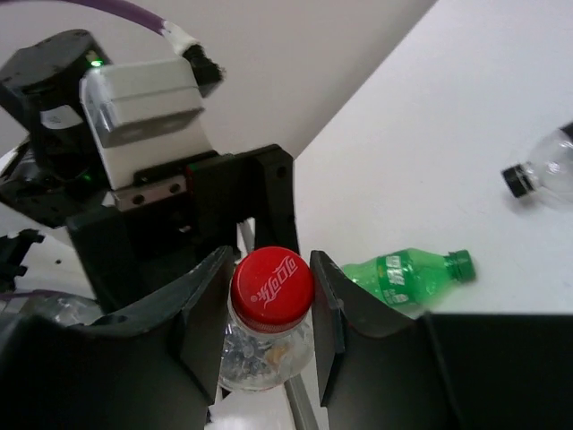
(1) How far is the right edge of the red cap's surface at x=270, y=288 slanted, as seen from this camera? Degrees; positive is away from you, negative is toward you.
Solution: 3
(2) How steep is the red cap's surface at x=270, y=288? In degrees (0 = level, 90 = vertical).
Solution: 50°
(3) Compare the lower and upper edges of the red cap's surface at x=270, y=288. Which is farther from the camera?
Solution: the upper edge
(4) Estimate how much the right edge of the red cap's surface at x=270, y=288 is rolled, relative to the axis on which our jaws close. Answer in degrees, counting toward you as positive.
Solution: -5
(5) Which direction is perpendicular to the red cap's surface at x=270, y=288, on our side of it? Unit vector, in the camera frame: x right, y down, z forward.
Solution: x=0.09, y=-0.54, z=-0.84
